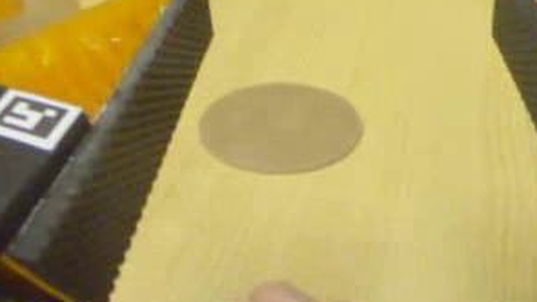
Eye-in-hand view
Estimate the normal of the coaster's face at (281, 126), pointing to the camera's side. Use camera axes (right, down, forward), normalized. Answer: [-0.14, -0.59, -0.80]
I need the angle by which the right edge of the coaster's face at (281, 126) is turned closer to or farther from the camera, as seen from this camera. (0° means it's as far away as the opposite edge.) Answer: closer to the camera by 9°
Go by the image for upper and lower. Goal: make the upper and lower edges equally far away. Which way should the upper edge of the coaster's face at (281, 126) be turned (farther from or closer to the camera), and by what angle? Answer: turn it closer to the camera by 39°
